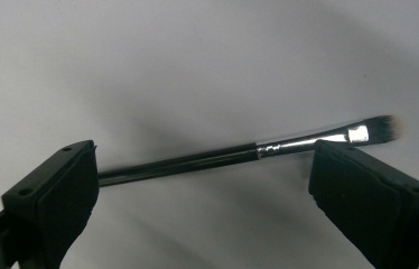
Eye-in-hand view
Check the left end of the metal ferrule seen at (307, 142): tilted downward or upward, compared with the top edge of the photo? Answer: down
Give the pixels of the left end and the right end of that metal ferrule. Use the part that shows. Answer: (257, 153) and (367, 128)
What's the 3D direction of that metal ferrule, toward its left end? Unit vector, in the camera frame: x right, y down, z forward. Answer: x=-0.96, y=0.24, z=0.11
